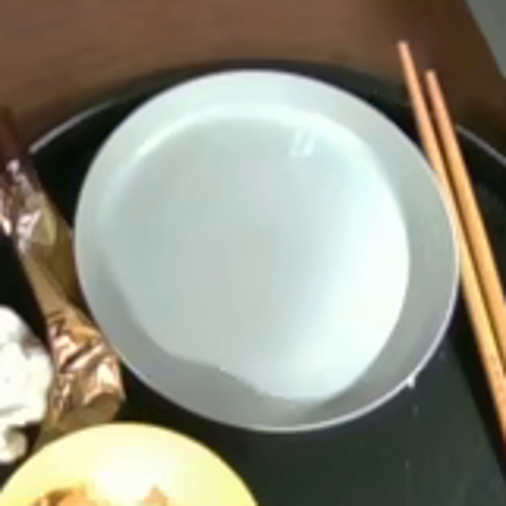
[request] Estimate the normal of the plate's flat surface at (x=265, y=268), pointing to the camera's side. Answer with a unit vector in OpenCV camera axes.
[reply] x=0.16, y=-0.40, z=-0.90
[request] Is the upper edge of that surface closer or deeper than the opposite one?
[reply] deeper
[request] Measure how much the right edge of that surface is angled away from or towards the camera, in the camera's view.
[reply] away from the camera by 10°
